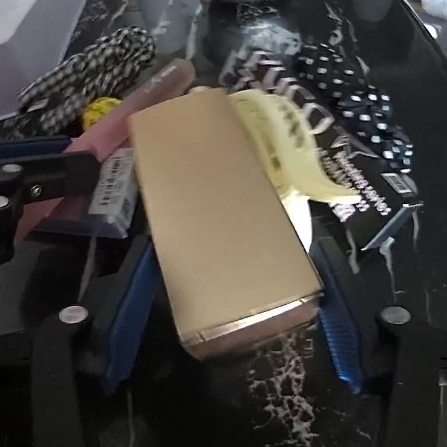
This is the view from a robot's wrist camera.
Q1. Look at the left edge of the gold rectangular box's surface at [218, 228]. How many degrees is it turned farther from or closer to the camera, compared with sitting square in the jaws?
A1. 6 degrees farther from the camera

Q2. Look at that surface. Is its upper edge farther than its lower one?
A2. yes

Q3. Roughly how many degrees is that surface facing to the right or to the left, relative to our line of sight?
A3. 9 degrees to the left

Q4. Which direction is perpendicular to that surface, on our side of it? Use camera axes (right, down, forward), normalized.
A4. x=-0.13, y=-0.46, z=-0.88

